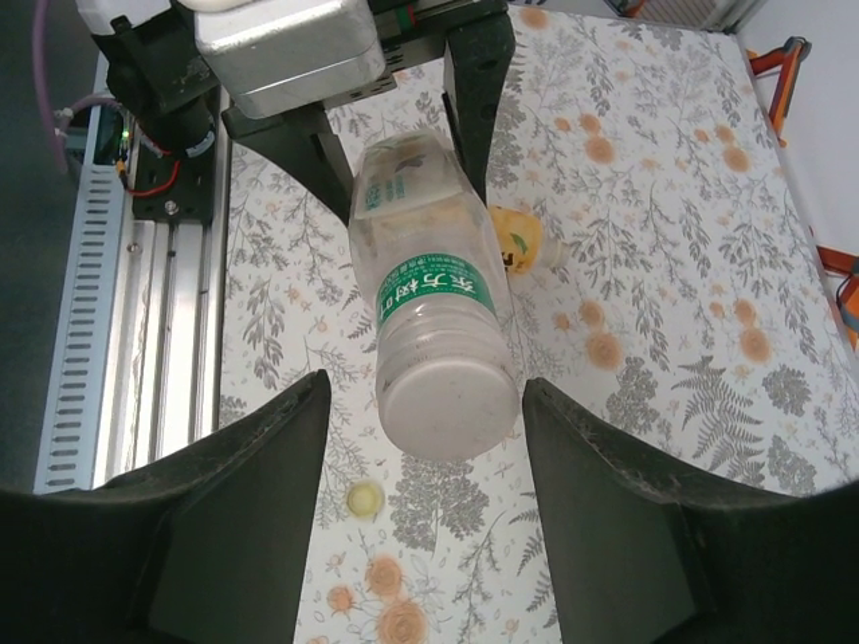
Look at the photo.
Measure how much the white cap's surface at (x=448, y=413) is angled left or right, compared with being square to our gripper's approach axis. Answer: 7° right
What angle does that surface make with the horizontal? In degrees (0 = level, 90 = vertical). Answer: 51°
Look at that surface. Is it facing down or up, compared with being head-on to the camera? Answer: down
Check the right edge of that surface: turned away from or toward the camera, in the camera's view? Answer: away from the camera
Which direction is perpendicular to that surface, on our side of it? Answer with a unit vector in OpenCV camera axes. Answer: (0.10, 0.53, -0.84)
